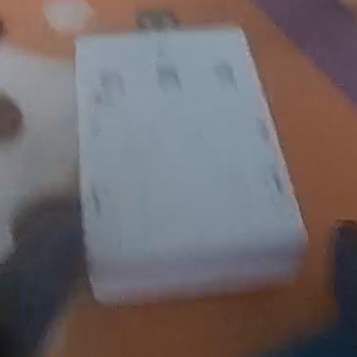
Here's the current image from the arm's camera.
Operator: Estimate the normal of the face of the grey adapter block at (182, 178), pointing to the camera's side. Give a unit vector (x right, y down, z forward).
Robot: (-0.02, -0.62, -0.78)
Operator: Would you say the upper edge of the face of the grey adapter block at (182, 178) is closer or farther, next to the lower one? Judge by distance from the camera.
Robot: farther
